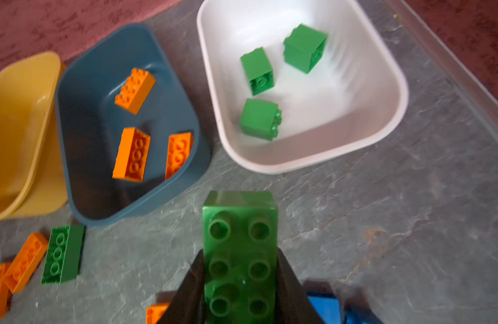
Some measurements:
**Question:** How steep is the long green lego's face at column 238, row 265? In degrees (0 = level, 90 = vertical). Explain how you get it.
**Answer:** Normal (right, down, forward): [0.09, 0.11, -0.99]
Up: [-0.16, -0.26, -0.95]
Result: 26 degrees

